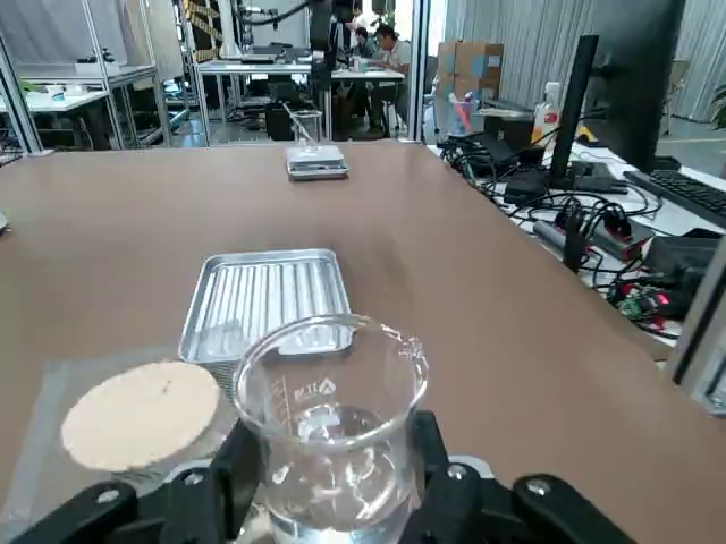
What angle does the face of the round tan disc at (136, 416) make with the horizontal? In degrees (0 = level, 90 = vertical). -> 1°
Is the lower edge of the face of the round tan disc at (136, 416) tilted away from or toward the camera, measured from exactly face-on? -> Toward
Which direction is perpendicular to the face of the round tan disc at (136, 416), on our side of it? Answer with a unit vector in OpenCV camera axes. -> [0.00, -0.88, -0.47]
